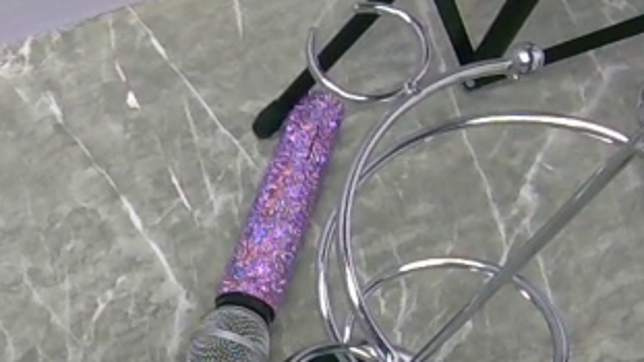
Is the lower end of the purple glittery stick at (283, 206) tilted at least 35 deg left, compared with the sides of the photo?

No

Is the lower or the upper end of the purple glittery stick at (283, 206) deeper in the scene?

Upper

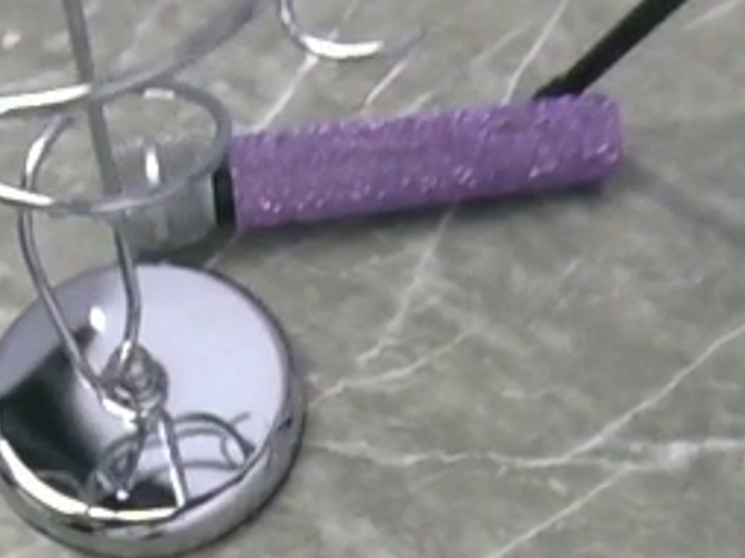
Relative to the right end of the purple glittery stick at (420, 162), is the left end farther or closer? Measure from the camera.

Closer

